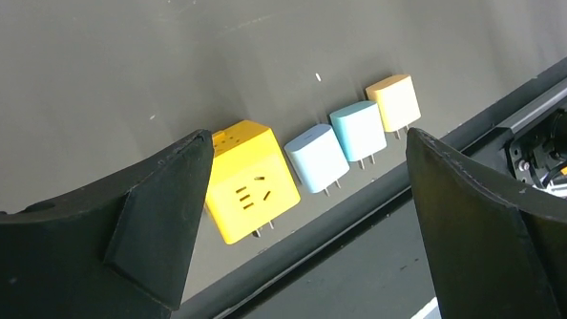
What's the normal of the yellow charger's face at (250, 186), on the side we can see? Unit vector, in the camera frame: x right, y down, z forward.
x=0.40, y=0.18, z=-0.90
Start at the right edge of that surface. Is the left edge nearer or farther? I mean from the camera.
Nearer.
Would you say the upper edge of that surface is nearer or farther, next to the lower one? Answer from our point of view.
Nearer.
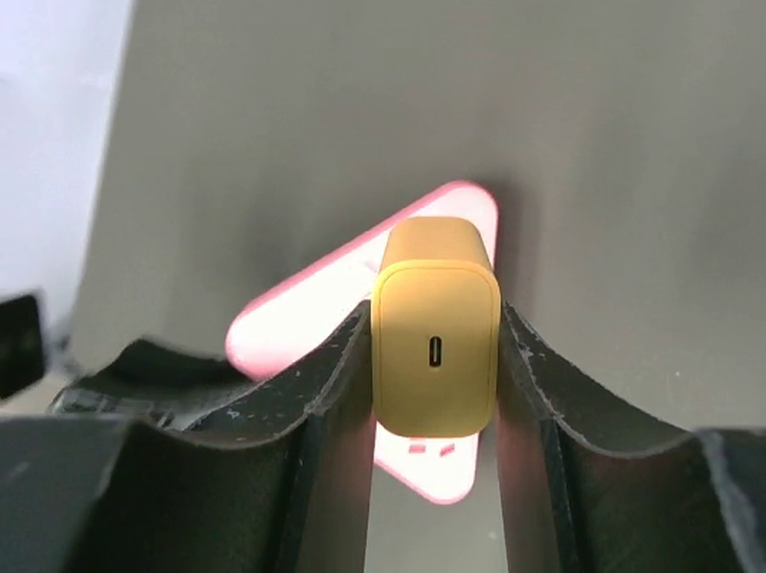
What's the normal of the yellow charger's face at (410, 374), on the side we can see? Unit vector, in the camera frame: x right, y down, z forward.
x=-0.09, y=0.37, z=-0.93
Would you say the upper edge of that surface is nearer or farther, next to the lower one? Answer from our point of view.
Nearer.
